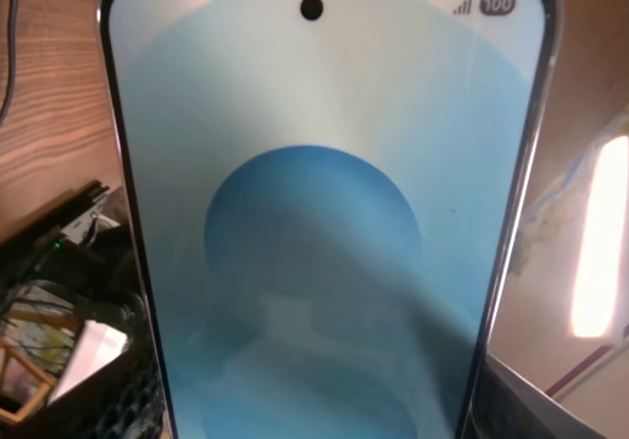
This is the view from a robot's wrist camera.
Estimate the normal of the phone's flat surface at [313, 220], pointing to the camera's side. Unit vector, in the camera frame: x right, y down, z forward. (-0.07, 0.37, -0.93)
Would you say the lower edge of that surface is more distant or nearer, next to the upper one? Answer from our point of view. More distant.
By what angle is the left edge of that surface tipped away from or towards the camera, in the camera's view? 5 deg away.
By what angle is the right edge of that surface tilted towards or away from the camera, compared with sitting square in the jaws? 4 deg towards.
